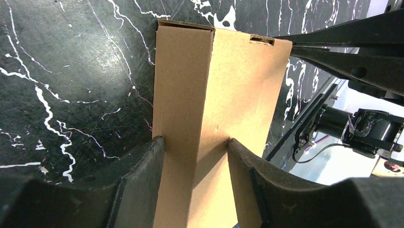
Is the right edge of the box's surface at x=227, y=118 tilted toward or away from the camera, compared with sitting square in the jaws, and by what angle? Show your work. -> Normal (right, down, forward): (0.71, 0.37, -0.60)
Line between the fingertips: (1.00, 0.00, 0.02)
Result: 44° away.
